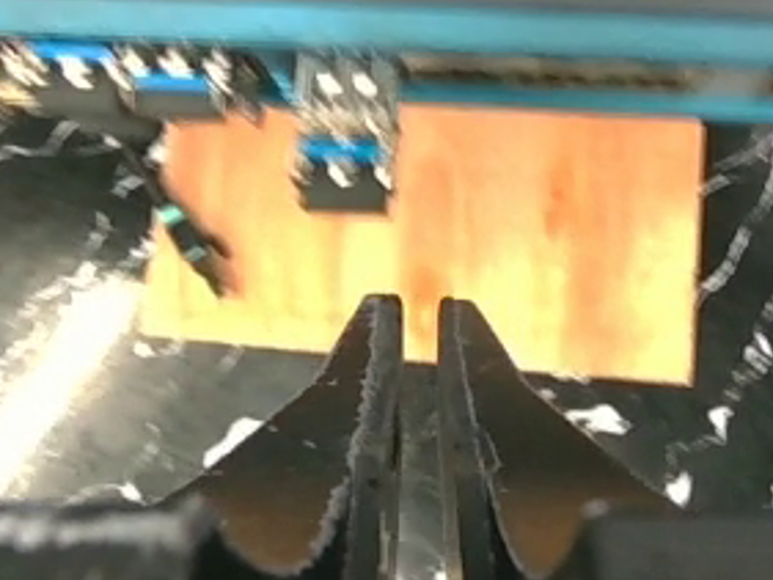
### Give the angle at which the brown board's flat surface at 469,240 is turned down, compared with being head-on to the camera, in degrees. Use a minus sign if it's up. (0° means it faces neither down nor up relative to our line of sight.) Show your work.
Normal (right, down, forward): x=-0.05, y=-0.05, z=-1.00
Result: -5

